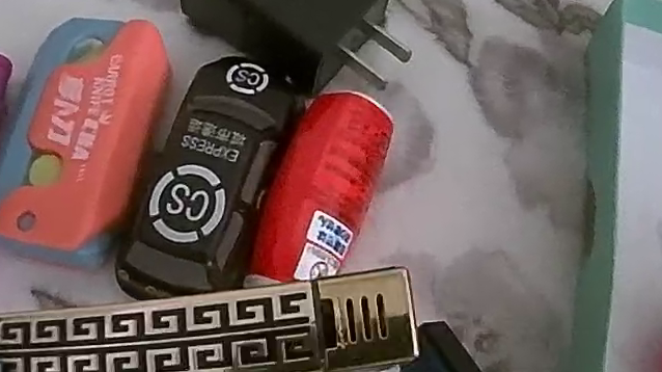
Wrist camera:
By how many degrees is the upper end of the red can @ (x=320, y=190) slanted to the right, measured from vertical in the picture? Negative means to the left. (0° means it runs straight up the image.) 22
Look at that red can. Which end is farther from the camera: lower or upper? Upper
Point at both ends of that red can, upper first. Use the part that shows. (x=358, y=92) and (x=279, y=287)
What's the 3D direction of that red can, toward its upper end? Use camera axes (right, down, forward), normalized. (0.35, -0.88, 0.31)
